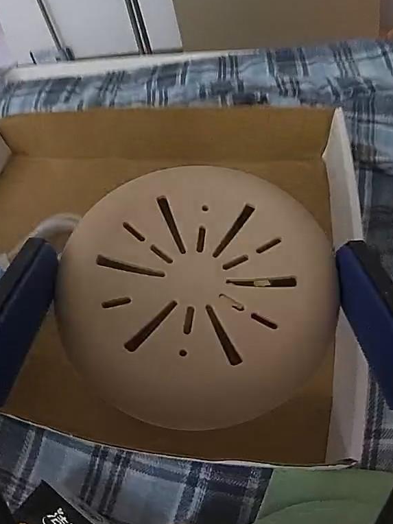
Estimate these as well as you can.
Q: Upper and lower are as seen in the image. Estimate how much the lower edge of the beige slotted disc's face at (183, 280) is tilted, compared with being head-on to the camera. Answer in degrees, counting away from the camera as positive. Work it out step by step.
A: Normal (right, down, forward): x=-0.06, y=-0.40, z=-0.92
Result: -21
